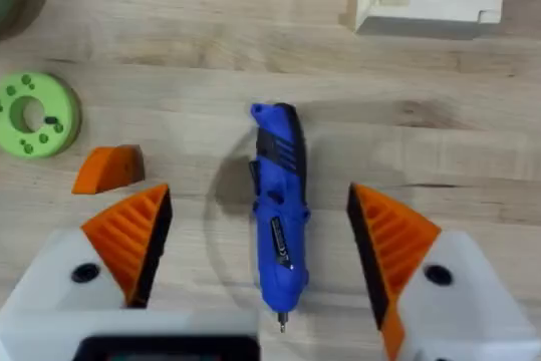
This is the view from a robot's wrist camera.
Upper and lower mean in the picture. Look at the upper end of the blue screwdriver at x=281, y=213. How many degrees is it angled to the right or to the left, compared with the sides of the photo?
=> 2° left
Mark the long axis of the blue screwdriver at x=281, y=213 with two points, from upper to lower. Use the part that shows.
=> x=278, y=102 and x=284, y=332
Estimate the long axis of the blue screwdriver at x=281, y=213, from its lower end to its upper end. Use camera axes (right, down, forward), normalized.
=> [-0.03, -1.00, -0.03]
